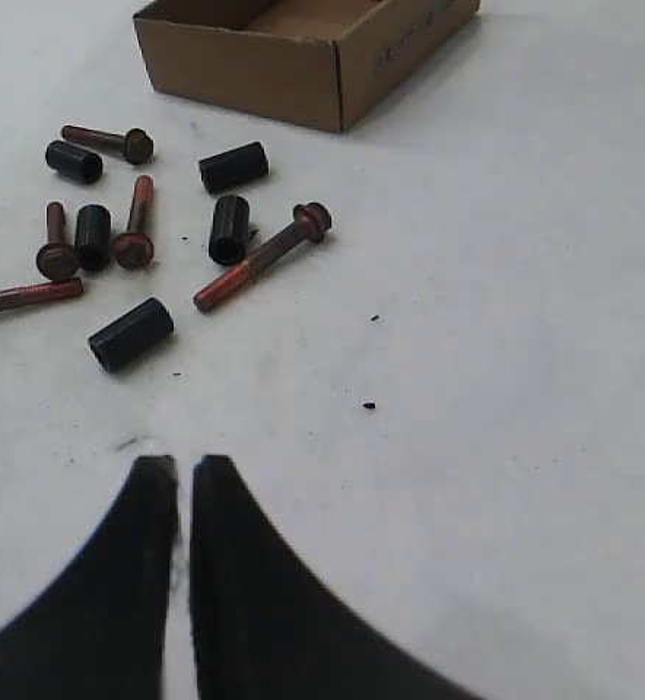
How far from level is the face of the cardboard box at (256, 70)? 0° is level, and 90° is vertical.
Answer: 89°.
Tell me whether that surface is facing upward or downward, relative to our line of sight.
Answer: Downward.
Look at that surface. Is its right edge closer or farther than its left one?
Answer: Closer.
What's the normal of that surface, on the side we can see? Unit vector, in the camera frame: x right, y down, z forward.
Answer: x=-0.54, y=0.67, z=-0.51
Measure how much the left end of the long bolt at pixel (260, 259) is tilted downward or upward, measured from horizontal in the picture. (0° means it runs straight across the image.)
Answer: 37° downward.
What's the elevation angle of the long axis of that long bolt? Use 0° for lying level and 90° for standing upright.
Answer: 4°.
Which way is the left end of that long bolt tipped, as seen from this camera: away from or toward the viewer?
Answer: Toward the viewer.
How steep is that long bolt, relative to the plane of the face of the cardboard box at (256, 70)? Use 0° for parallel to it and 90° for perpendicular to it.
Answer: 77°.
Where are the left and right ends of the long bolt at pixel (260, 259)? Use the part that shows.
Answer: (197, 307) and (326, 209)
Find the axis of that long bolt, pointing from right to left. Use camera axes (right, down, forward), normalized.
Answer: x=-0.71, y=0.60, z=-0.38
